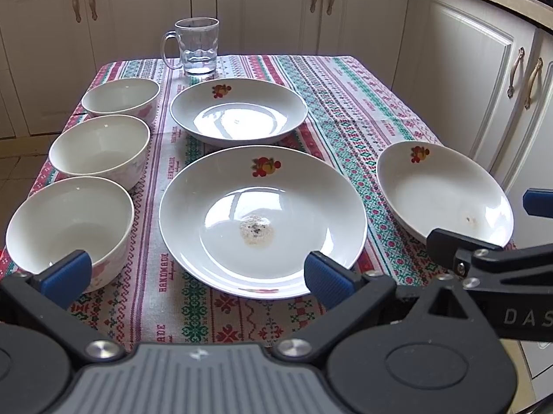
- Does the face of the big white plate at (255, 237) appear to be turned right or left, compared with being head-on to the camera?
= right
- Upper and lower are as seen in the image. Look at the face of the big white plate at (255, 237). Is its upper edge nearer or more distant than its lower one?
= more distant
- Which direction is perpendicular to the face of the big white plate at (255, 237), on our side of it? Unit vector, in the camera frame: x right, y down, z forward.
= (0.15, -0.71, -0.69)
